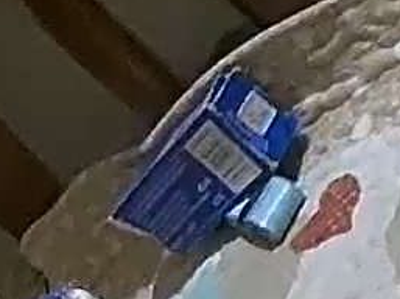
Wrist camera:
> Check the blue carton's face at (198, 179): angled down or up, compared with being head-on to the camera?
down
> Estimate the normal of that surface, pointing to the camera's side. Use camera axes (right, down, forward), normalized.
(-0.34, 0.58, -0.74)
